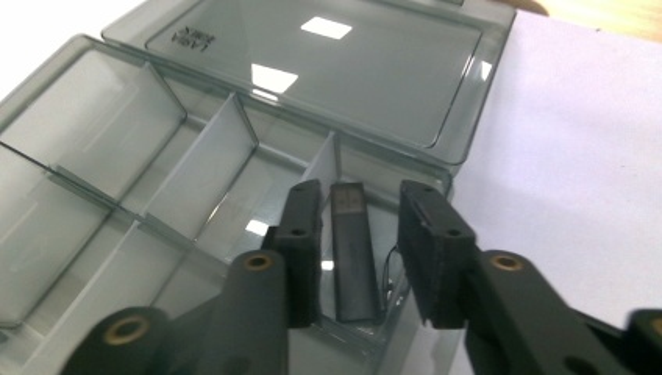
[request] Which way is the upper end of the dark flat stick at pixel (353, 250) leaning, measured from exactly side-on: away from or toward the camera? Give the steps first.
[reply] Ends: upper (346, 182); lower (359, 324)
Axis, lower to upper (right, down, forward): [-0.06, -0.89, 0.45]
Result: away from the camera
